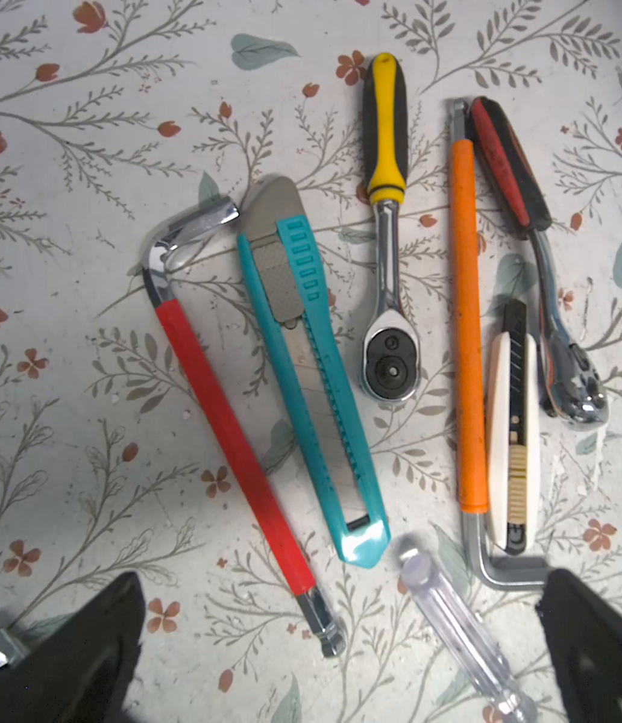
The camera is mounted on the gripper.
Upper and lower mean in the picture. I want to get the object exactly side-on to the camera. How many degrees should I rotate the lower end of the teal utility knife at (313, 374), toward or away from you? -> 0 degrees
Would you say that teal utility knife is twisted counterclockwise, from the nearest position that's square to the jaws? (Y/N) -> Y
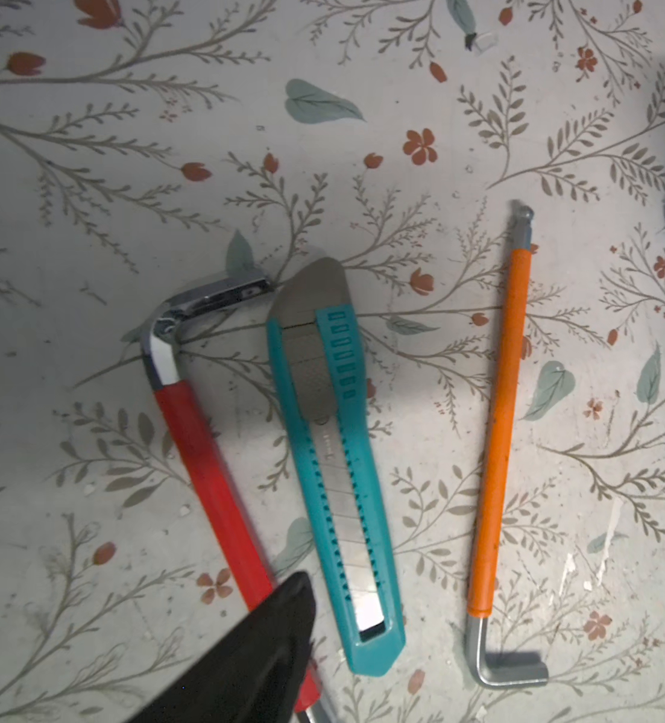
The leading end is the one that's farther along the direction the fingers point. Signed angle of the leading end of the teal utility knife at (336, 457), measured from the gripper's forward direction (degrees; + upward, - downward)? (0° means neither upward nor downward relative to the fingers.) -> 67
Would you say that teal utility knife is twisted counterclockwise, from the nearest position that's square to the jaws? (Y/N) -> Y
